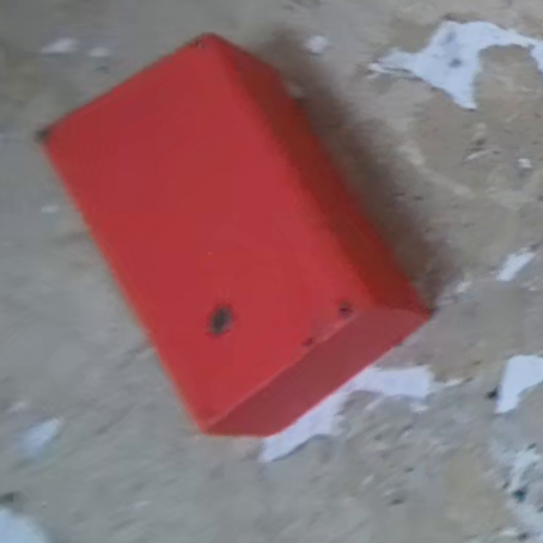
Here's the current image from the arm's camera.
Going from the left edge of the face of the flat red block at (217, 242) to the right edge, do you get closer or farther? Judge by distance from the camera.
Closer.
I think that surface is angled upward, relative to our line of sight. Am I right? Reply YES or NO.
YES
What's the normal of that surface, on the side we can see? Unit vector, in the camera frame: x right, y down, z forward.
[-0.61, -0.22, -0.76]
